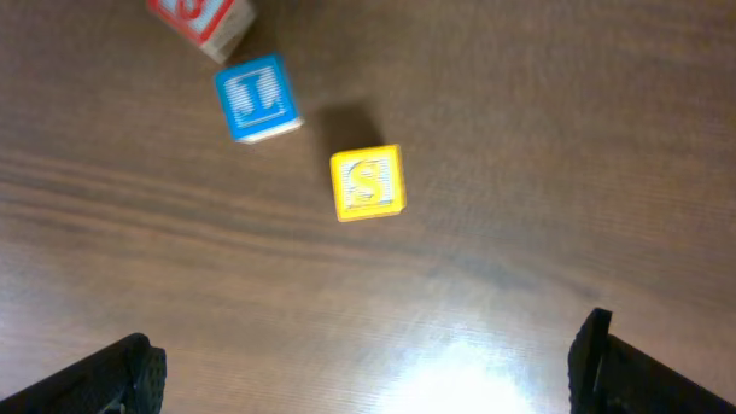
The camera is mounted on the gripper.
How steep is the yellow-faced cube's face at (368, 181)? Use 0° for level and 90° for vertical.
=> 4°
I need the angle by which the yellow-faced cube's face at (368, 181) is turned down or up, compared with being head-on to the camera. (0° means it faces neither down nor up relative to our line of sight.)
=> Down by 6°
